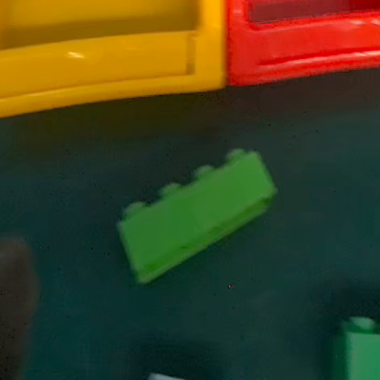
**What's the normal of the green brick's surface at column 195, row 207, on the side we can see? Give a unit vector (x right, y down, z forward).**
(0.02, -0.17, -0.99)

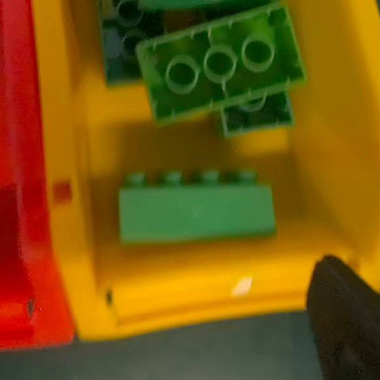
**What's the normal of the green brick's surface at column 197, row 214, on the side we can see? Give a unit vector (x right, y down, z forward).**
(0.15, 0.01, -0.99)

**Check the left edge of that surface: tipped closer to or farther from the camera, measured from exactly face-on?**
closer to the camera

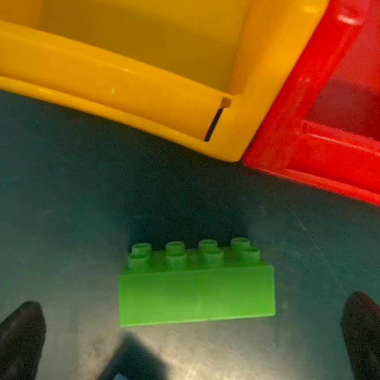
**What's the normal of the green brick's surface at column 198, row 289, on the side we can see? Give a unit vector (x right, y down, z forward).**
(0.04, 0.08, -1.00)

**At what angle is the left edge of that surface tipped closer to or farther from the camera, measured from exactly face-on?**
4 deg closer to the camera

